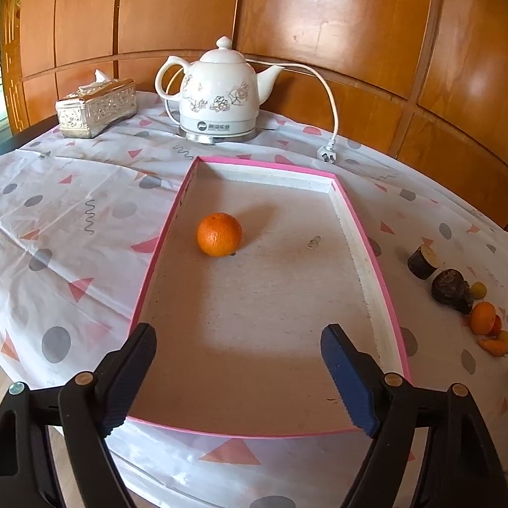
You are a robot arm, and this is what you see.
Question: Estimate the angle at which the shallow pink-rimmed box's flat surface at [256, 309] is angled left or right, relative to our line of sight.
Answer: 11° right

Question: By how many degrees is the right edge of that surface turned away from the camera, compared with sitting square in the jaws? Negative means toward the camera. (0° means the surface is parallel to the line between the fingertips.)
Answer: 5

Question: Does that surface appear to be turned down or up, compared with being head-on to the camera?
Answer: up

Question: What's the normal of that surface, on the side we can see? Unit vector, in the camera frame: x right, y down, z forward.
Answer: [0.15, -0.68, -0.71]

